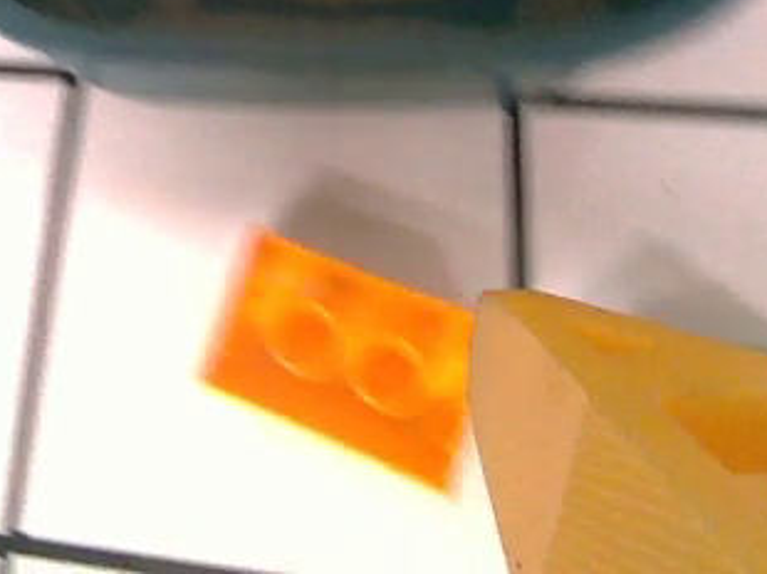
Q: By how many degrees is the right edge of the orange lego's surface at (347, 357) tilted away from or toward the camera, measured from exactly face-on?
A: 1 deg away
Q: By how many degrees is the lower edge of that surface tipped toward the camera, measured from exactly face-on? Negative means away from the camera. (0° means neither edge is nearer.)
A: 1
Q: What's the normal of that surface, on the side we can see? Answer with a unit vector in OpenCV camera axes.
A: (0.05, -0.07, -1.00)
